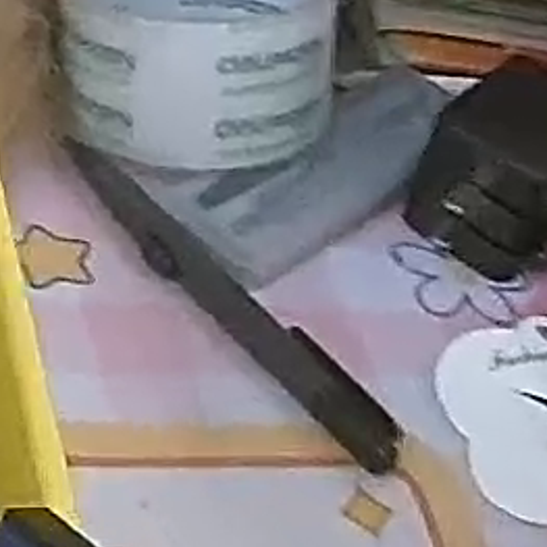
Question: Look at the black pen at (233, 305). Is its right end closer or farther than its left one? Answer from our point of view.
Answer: closer

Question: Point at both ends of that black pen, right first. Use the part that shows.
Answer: (396, 464) and (65, 149)

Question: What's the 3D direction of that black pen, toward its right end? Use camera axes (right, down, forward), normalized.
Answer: x=0.68, y=0.60, z=-0.42

